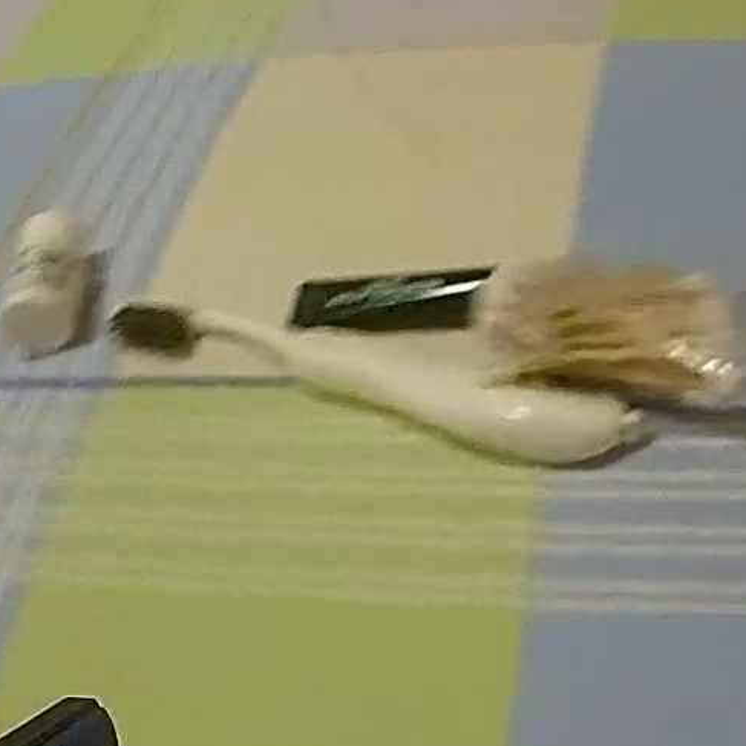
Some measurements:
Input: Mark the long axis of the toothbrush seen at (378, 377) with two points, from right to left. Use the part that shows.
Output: (639, 457) and (118, 299)
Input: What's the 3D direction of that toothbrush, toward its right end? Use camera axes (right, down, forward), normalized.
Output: [0.80, 0.24, -0.54]
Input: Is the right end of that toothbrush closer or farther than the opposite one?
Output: Closer.
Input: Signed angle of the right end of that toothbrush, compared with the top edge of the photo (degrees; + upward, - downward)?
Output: -17
